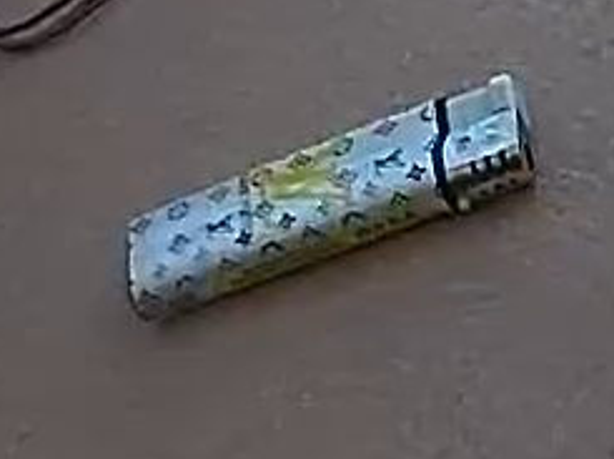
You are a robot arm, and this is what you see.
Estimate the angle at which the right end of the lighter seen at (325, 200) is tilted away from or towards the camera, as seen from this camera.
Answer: 17° towards.
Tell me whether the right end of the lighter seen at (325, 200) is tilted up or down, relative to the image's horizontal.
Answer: Up.
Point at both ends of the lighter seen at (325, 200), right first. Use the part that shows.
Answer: (530, 121) and (122, 282)
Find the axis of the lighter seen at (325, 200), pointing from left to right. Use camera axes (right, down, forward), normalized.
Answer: [0.89, -0.34, -0.31]
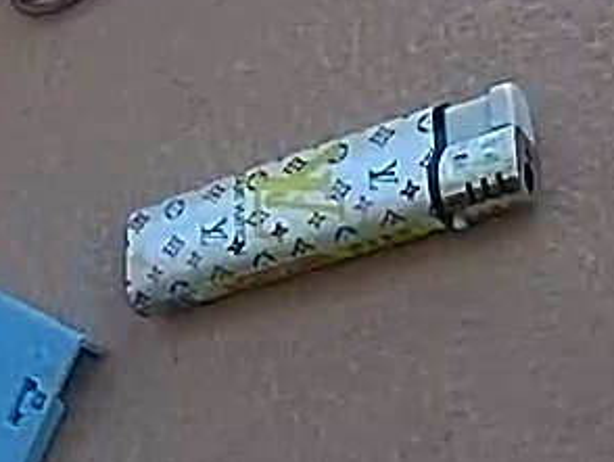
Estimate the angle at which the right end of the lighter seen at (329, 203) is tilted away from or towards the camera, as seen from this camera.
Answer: 23° towards.
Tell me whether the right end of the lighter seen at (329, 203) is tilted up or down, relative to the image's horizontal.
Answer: Up.
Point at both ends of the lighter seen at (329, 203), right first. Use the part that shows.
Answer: (538, 135) and (121, 275)
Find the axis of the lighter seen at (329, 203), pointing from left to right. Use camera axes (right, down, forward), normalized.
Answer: [0.87, -0.28, -0.40]
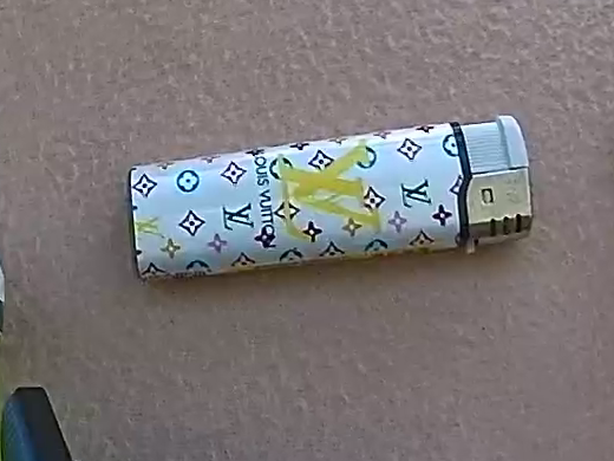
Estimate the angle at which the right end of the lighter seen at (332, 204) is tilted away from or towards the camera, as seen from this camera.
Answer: 4° away.
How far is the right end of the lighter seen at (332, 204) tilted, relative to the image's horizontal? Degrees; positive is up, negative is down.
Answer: 7
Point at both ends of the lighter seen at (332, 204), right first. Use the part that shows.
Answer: (531, 179) and (128, 227)
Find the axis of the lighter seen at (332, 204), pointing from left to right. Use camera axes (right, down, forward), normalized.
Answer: [0.99, -0.10, 0.03]
